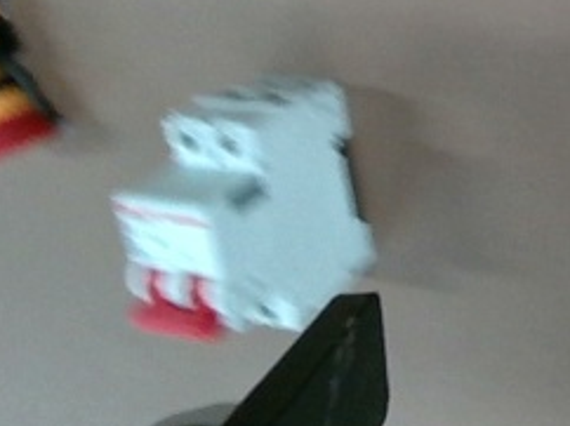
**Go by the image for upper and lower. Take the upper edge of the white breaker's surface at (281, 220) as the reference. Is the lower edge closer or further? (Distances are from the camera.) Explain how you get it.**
Normal (right, down, forward): (0.74, 0.13, -0.66)
Result: further

